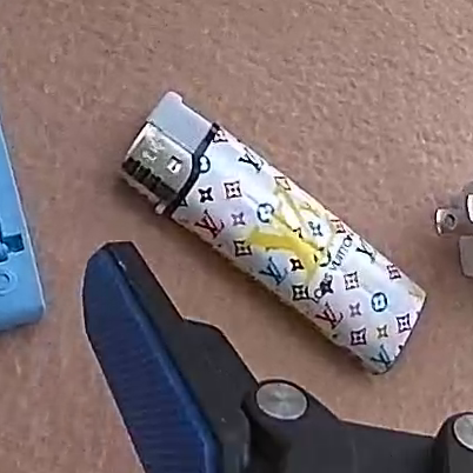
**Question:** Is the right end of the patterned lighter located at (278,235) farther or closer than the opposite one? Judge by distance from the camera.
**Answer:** Farther.

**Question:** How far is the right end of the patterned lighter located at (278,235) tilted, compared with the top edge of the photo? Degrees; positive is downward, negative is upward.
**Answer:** 40

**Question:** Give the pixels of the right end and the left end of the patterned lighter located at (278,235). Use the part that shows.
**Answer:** (408,346) and (142,126)

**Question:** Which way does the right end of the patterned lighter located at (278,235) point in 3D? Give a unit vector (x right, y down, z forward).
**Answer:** x=0.77, y=0.61, z=0.16

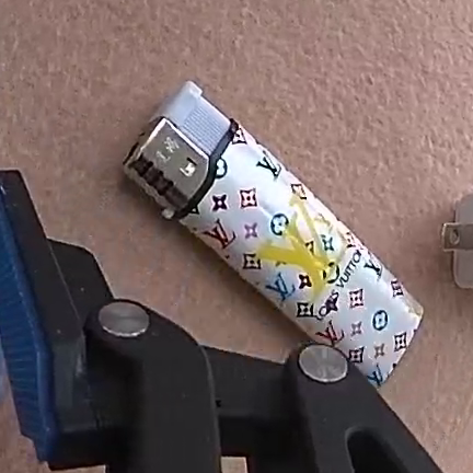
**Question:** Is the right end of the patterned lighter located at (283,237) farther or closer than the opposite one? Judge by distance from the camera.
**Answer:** Farther.

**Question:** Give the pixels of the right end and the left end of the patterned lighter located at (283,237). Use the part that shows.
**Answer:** (404,359) and (155,115)

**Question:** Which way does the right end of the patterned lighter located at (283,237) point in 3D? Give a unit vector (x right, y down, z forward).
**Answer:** x=0.70, y=0.65, z=0.31

